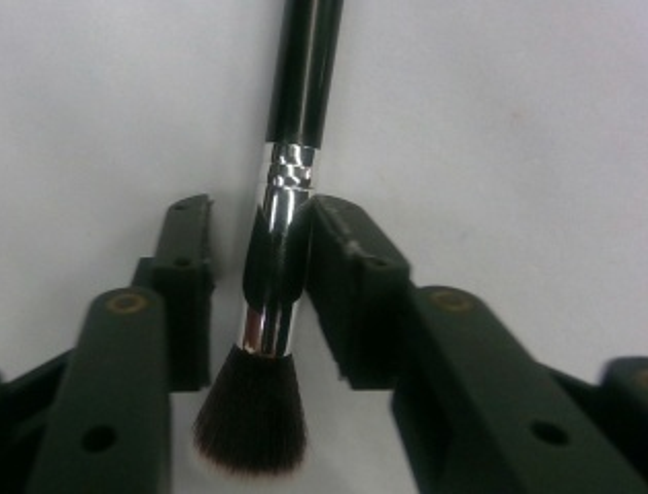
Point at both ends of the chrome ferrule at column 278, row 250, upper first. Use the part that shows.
column 295, row 144 and column 261, row 355
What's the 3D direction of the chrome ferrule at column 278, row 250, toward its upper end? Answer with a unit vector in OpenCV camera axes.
[0.17, -0.98, -0.11]
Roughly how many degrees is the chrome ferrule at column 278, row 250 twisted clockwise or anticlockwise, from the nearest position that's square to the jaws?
Clockwise by 8 deg.
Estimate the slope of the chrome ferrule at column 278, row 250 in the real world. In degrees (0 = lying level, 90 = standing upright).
1 deg.
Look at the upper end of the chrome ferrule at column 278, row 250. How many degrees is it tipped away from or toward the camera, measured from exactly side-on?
Toward by 8 deg.
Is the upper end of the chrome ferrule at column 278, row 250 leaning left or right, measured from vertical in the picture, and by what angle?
Right by 9 deg.
